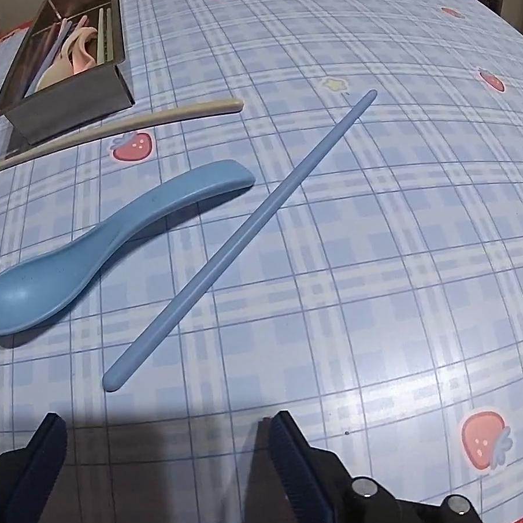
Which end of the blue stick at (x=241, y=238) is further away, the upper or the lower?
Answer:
Upper.
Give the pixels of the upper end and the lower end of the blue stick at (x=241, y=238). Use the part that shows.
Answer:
(x=375, y=90) and (x=104, y=390)
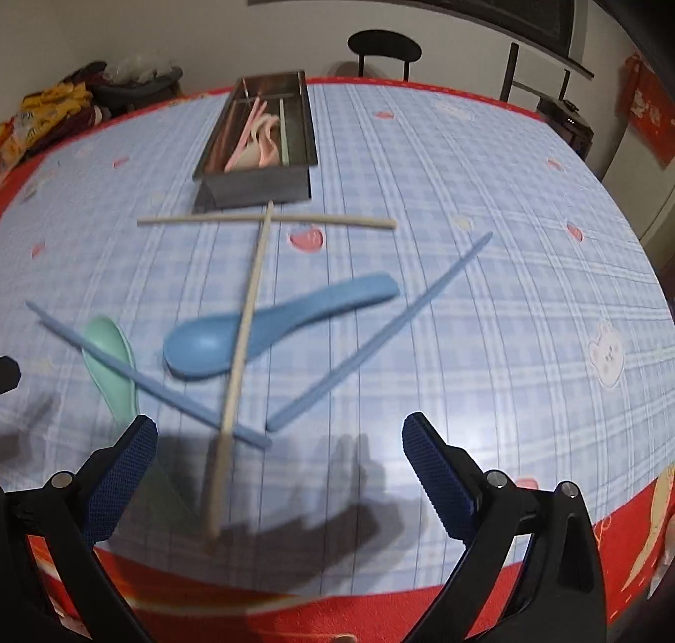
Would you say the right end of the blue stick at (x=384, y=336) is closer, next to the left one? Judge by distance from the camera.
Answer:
No.
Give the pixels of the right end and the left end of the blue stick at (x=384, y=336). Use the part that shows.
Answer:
(x=491, y=232) and (x=266, y=430)
